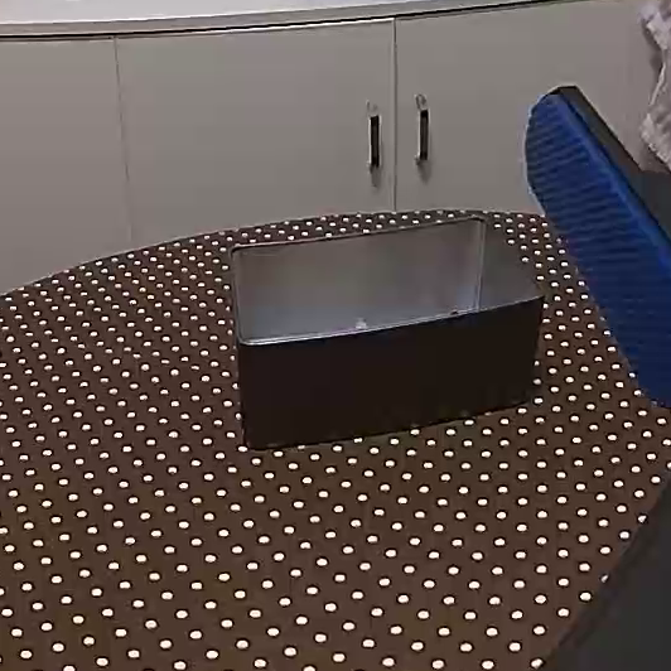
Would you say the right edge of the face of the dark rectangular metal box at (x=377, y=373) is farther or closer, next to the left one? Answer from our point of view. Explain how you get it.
Normal (right, down, forward): x=0.19, y=0.57, z=-0.80
Result: farther
